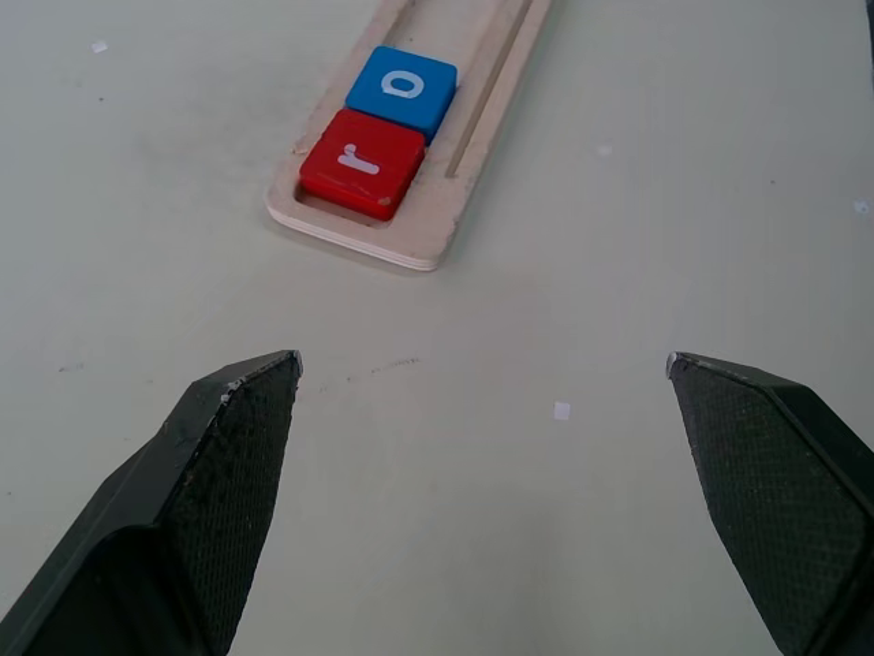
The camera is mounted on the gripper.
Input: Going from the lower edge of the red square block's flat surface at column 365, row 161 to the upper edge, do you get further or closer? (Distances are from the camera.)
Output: further
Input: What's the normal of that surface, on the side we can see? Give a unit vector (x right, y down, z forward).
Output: [0.03, -0.40, -0.92]
